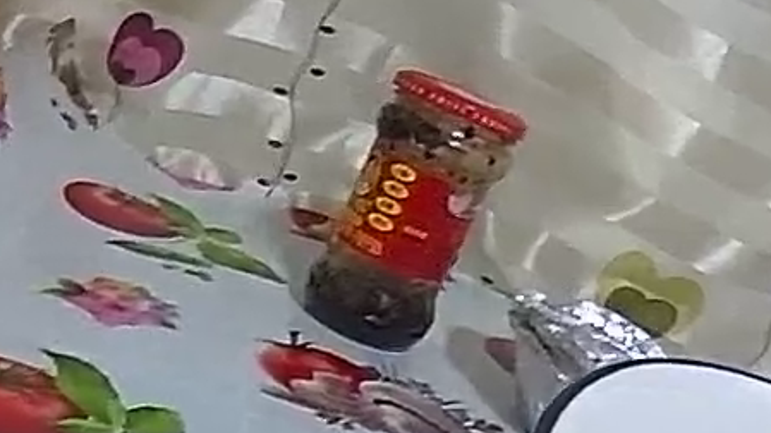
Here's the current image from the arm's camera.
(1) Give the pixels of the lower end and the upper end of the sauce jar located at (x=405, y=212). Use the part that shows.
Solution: (x=351, y=339) and (x=460, y=87)
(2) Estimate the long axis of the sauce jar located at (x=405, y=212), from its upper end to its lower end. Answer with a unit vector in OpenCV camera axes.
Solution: (-0.37, 0.90, 0.22)
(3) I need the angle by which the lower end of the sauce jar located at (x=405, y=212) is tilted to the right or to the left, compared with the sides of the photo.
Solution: 23° left
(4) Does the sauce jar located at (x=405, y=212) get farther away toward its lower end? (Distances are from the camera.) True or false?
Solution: true
